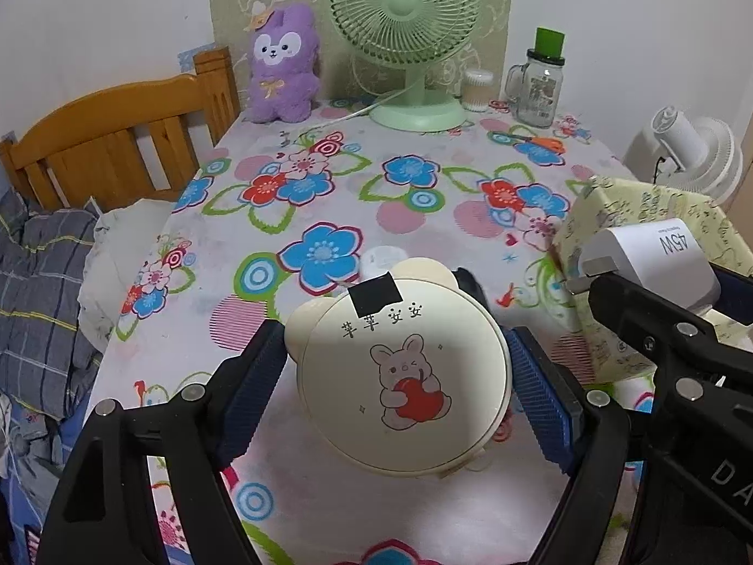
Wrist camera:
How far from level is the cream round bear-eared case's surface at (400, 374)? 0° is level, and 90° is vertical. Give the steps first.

Normal (right, down, forward): x=-0.04, y=-0.49, z=-0.87
Up: x=-0.03, y=-0.63, z=-0.78
Result: 10 deg

